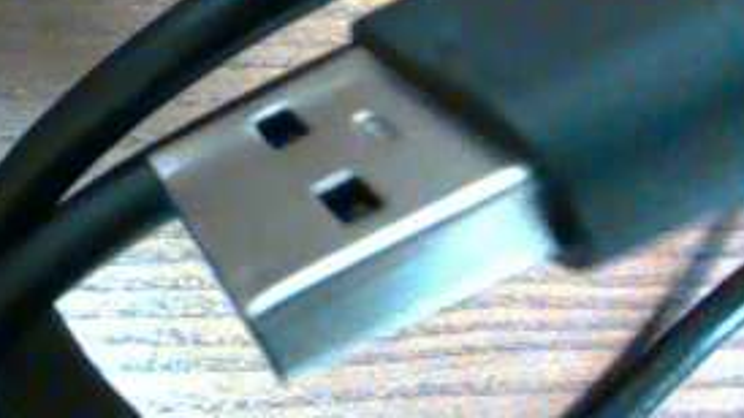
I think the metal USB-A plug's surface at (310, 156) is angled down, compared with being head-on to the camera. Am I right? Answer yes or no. no
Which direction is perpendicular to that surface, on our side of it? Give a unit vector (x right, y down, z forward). x=-0.07, y=-0.50, z=-0.86
